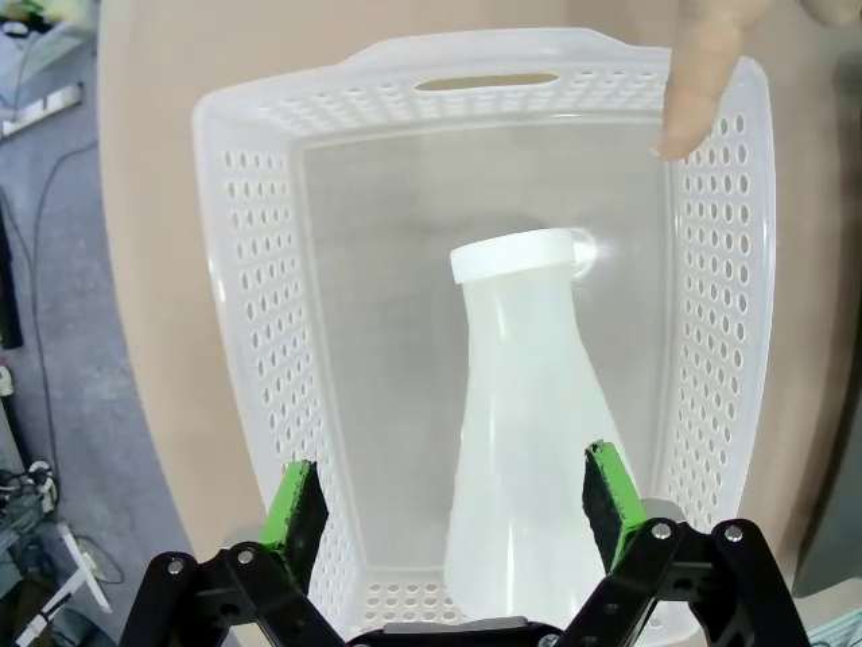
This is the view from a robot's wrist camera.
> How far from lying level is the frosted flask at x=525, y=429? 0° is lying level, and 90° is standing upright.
15°.
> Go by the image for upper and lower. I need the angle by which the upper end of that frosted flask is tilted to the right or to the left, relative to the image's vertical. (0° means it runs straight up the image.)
0°.
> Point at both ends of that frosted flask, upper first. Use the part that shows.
x=521, y=230 and x=518, y=628
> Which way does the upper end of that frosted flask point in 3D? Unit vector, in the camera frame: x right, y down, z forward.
x=-0.02, y=-1.00, z=-0.01
